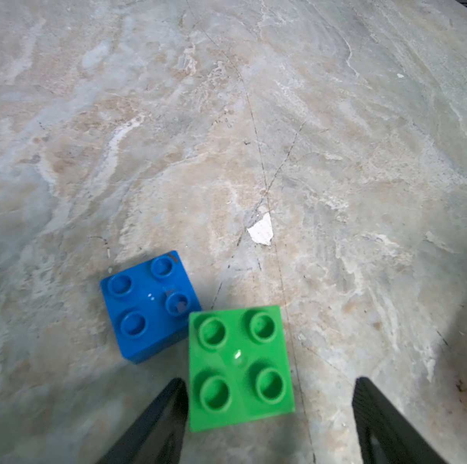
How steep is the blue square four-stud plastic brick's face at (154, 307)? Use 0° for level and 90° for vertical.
3 degrees

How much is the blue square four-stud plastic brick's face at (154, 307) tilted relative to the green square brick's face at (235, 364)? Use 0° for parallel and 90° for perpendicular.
3 degrees

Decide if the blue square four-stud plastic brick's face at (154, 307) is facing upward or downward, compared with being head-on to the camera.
Upward

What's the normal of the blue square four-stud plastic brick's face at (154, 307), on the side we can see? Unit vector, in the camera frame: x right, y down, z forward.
x=0.11, y=-0.46, z=-0.88

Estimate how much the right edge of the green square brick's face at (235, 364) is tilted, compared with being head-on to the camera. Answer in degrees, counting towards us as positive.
-4

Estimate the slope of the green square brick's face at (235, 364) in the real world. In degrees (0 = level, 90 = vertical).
3 degrees

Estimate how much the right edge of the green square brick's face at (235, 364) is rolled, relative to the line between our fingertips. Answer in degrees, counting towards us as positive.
-11

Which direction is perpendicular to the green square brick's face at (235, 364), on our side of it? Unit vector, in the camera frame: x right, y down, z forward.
x=0.07, y=-0.45, z=-0.89

